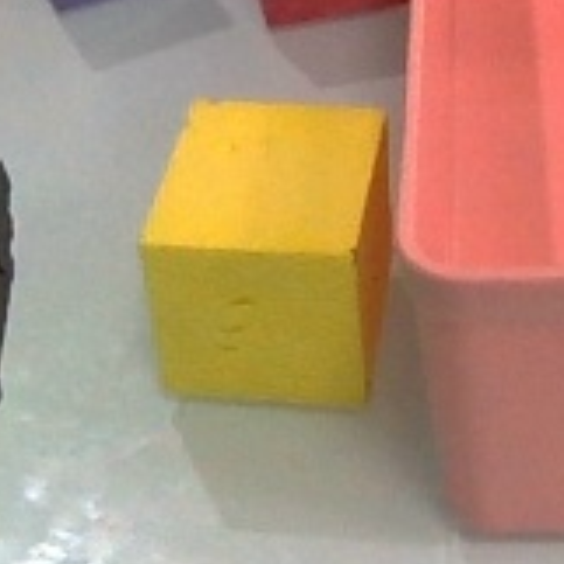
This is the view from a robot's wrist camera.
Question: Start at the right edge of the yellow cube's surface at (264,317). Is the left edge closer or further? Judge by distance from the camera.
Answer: Further.

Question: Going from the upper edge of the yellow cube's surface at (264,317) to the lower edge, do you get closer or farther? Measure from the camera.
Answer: Farther.

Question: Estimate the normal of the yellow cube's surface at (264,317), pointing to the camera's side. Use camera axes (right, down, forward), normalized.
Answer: [-0.20, 0.73, -0.65]

